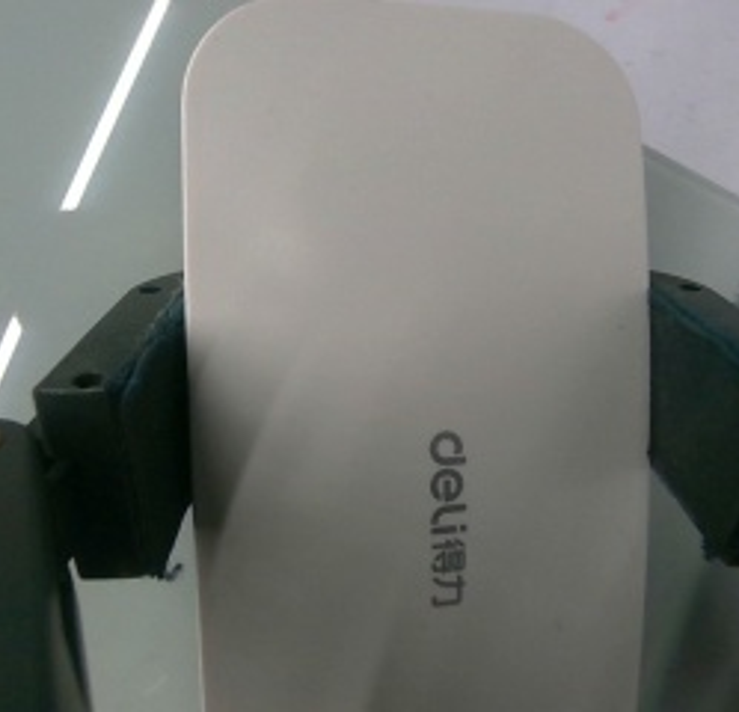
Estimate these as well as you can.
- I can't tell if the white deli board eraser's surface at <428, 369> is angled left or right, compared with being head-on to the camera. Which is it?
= right
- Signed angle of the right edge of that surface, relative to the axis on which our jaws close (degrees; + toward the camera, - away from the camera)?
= -5
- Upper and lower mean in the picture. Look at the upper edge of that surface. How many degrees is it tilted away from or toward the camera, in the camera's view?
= toward by 5°
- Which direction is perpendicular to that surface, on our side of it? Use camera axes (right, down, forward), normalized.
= (0.07, 0.07, -0.99)
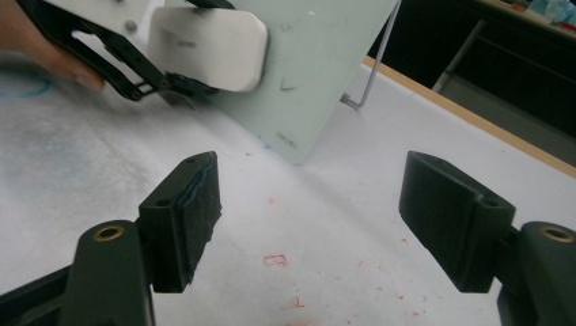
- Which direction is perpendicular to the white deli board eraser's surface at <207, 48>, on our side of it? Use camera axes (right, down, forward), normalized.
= (-0.45, 0.11, -0.89)
